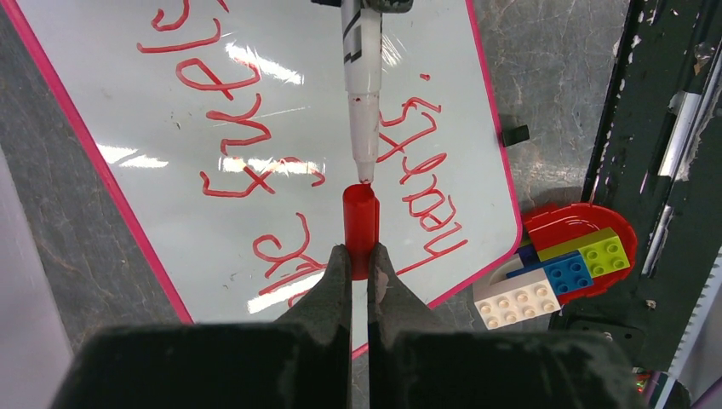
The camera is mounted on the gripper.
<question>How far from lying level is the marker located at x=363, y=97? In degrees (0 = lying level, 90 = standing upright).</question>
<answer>16 deg.</answer>
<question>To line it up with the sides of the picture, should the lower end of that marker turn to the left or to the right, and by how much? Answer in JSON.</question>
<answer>{"turn": "left", "degrees": 1}</answer>
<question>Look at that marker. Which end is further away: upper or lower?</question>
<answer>The lower end.</answer>
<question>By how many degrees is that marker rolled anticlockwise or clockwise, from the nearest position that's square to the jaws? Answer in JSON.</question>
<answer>{"direction": "anticlockwise", "degrees": 1}</answer>
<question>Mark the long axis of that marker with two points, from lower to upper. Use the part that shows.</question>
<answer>x=365, y=182 and x=360, y=0</answer>
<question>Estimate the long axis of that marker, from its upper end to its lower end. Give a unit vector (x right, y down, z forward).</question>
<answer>(0.03, 0.80, 0.59)</answer>
